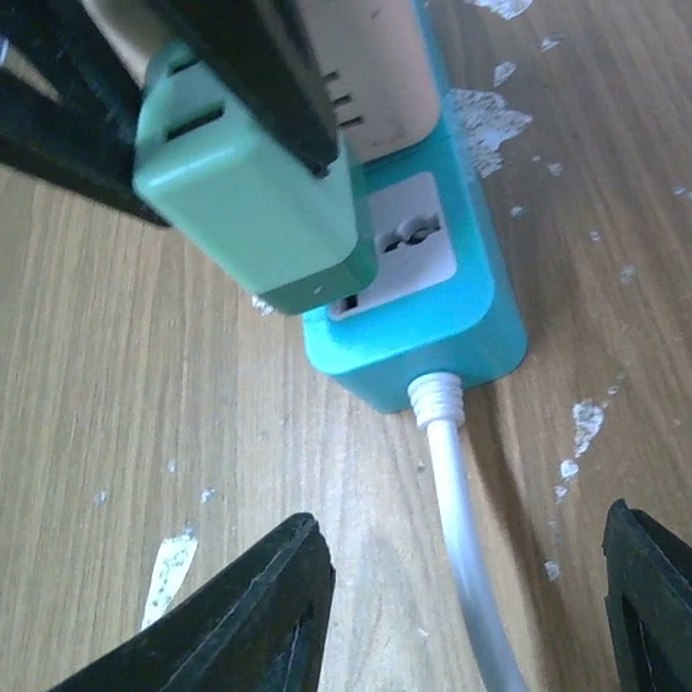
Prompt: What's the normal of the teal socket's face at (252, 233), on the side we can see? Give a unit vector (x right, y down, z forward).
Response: [0.07, 0.83, -0.56]

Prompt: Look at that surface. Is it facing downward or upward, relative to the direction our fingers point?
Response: down

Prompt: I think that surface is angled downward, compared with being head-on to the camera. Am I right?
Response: yep

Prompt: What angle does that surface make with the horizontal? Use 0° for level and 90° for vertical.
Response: 84 degrees

